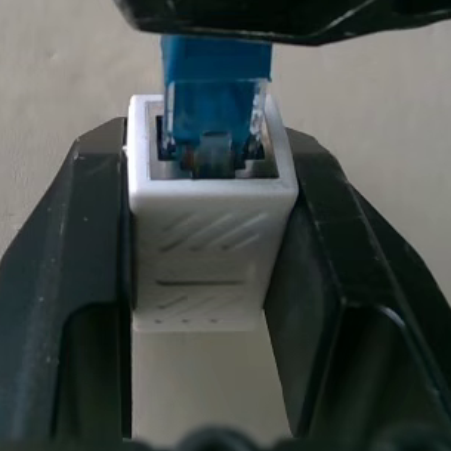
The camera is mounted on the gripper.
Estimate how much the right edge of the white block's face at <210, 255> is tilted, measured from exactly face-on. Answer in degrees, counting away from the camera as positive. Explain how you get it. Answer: Normal (right, down, forward): (0.11, 0.72, -0.68)
Result: 8
